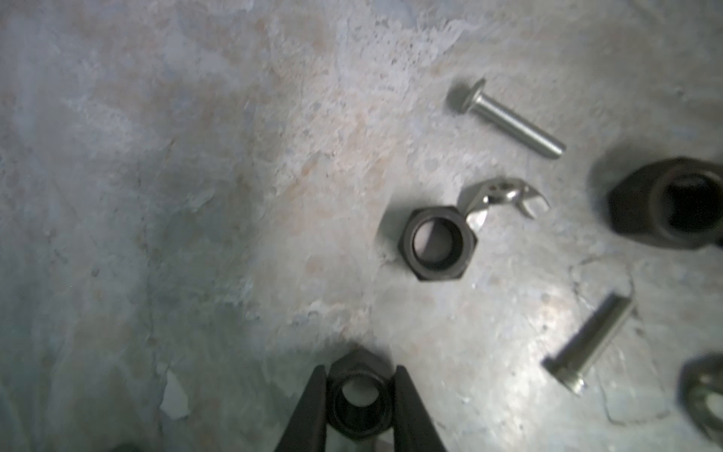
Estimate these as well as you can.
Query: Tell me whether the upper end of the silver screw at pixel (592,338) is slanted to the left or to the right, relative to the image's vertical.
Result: Right
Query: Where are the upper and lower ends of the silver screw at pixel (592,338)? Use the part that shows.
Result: (628,294) and (557,380)
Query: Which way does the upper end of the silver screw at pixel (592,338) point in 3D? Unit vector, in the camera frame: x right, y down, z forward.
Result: [0.60, -0.80, -0.07]
